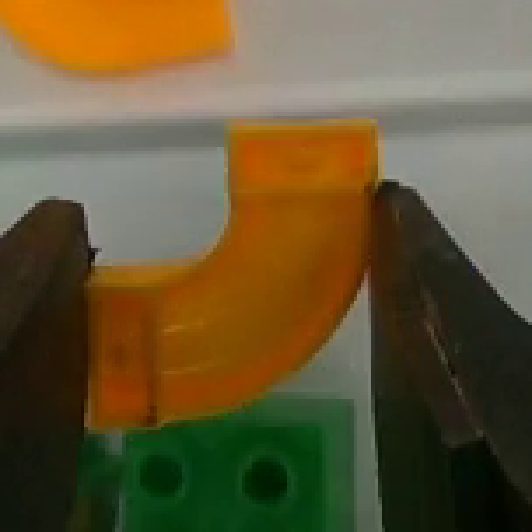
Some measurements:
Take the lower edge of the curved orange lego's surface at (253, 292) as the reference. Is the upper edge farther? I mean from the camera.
No

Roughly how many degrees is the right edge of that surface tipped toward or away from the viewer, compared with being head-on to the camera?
1 deg away

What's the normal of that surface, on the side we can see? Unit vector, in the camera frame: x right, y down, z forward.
[0.02, 0.15, -0.99]

